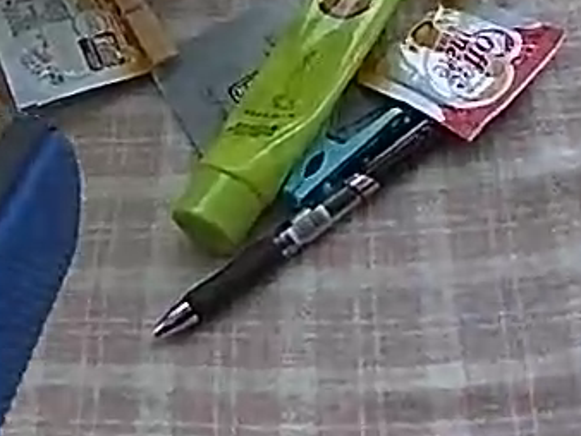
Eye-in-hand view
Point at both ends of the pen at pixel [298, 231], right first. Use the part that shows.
[440, 122] and [154, 336]
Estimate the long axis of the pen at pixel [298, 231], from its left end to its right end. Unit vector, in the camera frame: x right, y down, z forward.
x=0.78, y=-0.60, z=0.19
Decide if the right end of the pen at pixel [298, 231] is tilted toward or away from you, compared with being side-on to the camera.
Away
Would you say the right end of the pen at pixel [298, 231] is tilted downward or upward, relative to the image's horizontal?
Up
